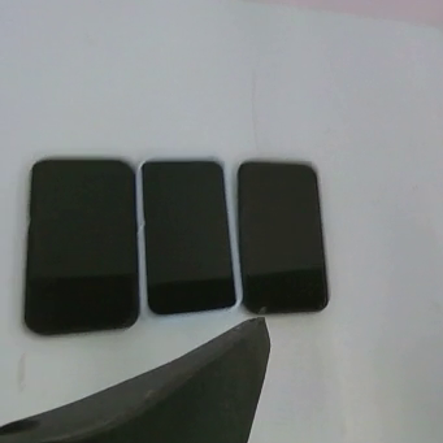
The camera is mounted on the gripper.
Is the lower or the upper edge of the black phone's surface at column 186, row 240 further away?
the upper edge

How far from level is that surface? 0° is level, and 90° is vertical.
0 degrees

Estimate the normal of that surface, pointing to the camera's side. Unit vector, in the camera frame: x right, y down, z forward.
x=0.01, y=-0.42, z=-0.91

